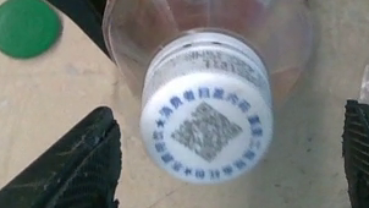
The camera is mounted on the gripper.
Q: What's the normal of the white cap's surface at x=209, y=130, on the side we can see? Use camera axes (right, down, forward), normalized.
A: [-0.05, 0.54, -0.84]
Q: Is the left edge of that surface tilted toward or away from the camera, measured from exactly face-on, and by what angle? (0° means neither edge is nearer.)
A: 0°
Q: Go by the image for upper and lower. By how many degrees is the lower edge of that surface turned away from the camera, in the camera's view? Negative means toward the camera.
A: 35
